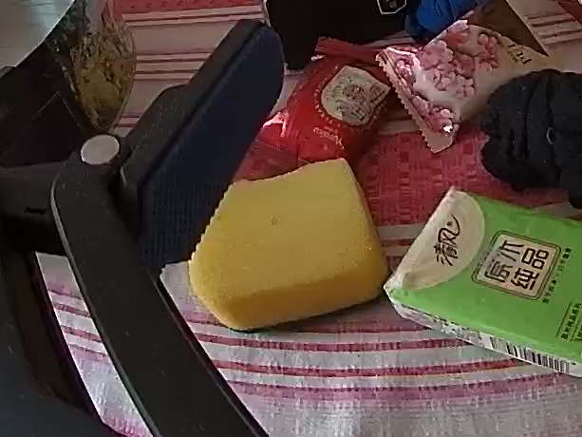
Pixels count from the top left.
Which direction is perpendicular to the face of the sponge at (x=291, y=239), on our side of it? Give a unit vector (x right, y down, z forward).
x=-0.28, y=-0.49, z=-0.82

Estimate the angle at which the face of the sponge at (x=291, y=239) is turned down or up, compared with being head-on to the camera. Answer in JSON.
{"direction": "up", "degrees": 29}

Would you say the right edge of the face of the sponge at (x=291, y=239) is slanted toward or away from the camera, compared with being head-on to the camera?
Toward

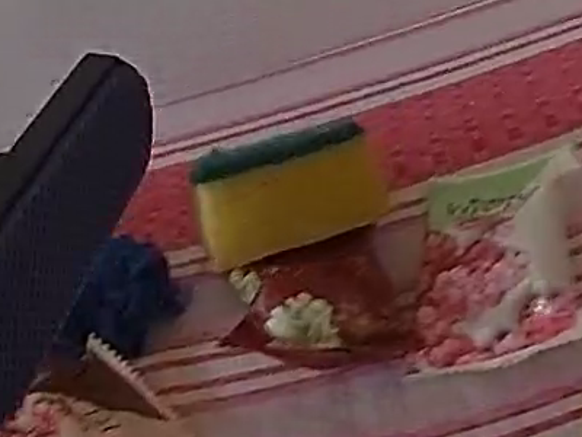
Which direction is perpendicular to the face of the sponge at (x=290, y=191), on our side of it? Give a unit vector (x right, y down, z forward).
x=0.09, y=0.06, z=-0.99

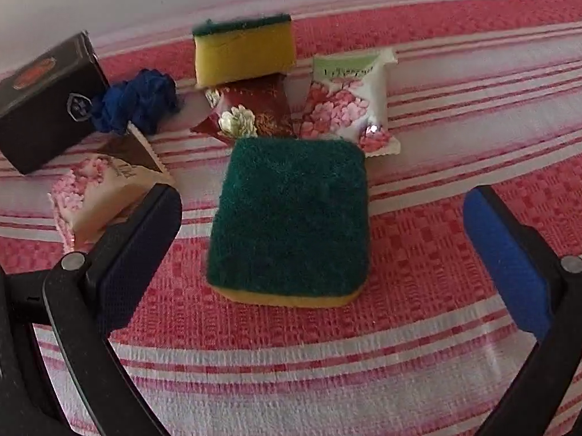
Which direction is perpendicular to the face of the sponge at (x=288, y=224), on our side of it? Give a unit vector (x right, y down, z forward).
x=-0.09, y=-0.41, z=-0.91

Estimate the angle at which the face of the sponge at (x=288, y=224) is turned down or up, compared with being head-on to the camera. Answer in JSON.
{"direction": "up", "degrees": 23}

